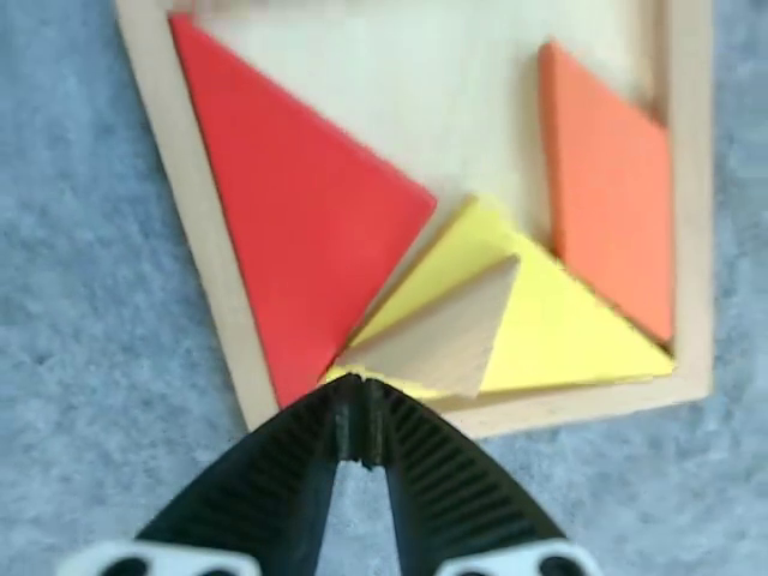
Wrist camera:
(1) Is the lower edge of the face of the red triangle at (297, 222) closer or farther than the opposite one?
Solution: Farther
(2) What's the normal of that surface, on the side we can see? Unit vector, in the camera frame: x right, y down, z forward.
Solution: x=-0.02, y=0.30, z=-0.95
